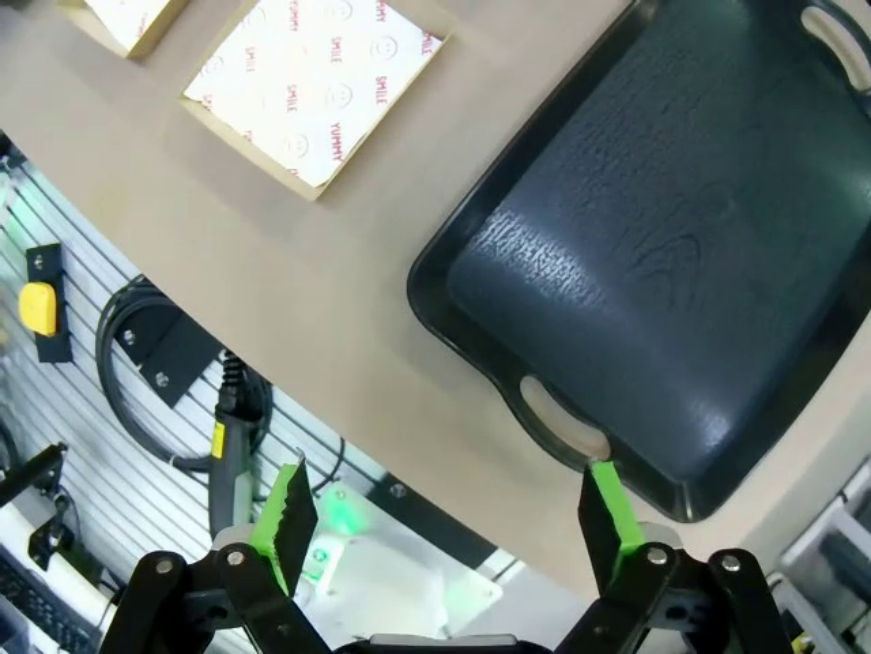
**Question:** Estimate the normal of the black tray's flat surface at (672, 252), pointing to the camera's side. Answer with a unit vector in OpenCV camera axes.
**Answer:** (-0.05, 0.19, -0.98)

